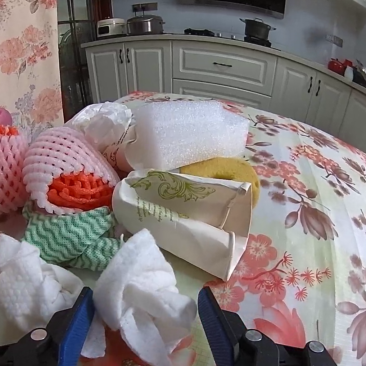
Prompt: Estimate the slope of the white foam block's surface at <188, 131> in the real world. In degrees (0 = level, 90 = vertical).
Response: 65 deg

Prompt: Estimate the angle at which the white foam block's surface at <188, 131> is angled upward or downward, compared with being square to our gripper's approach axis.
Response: Down by 4 deg

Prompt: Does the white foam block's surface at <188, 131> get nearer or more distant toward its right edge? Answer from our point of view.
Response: More distant

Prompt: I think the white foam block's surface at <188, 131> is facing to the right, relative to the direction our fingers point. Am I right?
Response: Yes

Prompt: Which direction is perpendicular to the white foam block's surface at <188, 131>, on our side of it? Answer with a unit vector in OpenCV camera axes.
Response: [0.66, 0.09, -0.75]

